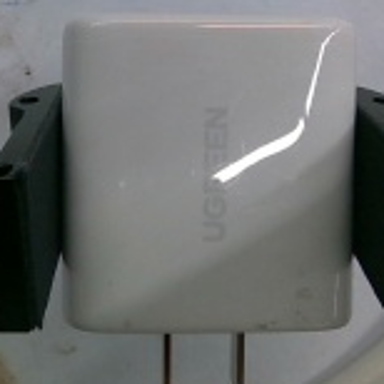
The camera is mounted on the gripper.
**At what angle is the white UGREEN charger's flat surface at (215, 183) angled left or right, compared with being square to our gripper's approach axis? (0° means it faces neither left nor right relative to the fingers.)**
0°

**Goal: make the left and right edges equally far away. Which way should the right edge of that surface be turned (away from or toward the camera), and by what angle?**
turn it 6° toward the camera

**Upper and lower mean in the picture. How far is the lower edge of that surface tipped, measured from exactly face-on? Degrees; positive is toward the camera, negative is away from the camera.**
-8

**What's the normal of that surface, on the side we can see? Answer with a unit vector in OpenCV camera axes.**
x=0.06, y=0.15, z=-0.99

